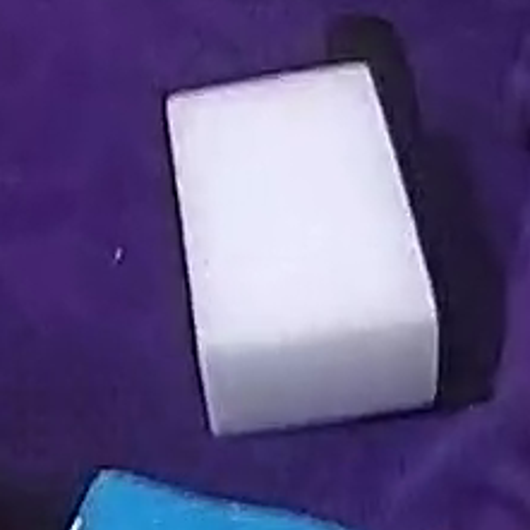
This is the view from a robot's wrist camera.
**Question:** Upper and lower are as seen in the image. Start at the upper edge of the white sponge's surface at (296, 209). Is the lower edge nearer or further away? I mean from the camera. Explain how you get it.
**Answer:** Normal (right, down, forward): (-0.11, -0.65, -0.75)
Result: Nearer

